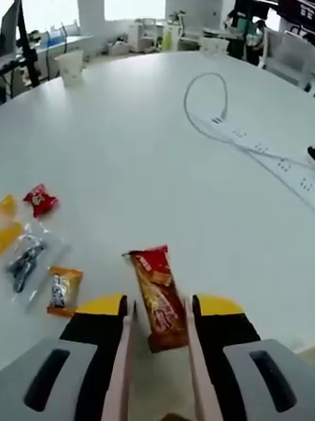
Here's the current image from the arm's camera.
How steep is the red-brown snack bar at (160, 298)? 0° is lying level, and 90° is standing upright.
1°
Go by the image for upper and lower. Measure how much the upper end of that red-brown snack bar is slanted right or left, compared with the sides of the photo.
14° left
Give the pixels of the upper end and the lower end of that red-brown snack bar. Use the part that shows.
(148, 247) and (173, 349)
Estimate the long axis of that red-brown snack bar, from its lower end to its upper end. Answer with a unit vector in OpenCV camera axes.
x=-0.22, y=-0.82, z=0.52
